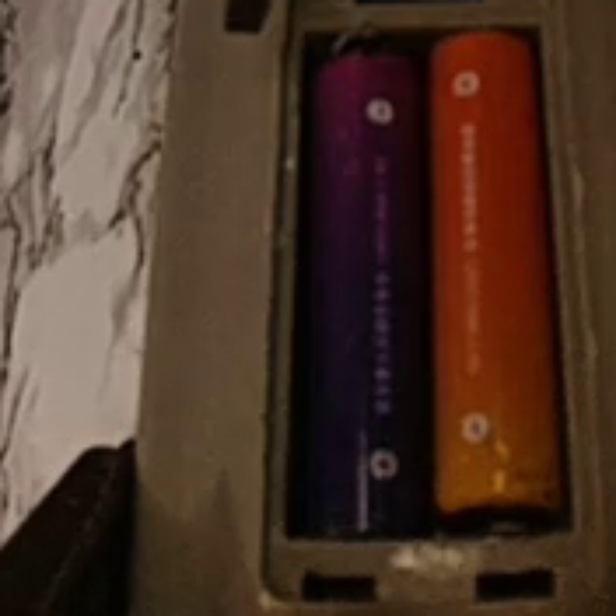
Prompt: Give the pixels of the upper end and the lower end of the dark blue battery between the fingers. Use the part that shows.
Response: (369, 50) and (363, 538)

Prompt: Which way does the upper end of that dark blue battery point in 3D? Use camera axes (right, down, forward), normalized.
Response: x=0.04, y=-0.95, z=0.30

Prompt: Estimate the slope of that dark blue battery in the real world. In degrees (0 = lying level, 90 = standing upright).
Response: 4°.

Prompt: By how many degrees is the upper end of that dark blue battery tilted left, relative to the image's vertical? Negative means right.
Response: -1

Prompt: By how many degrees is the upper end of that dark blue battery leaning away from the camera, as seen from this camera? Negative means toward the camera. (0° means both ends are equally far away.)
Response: 19

